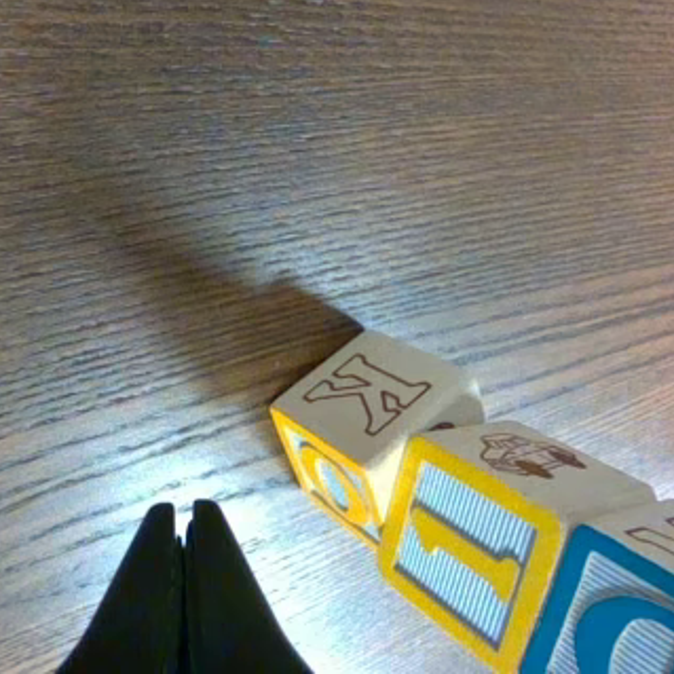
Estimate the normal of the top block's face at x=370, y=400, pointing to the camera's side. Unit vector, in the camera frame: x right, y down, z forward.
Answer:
(-0.23, -0.77, -0.60)
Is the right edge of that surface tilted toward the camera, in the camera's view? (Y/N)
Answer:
Y
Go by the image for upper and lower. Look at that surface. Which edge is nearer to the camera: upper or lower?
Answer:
Lower.
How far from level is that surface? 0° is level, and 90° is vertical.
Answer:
90 degrees.
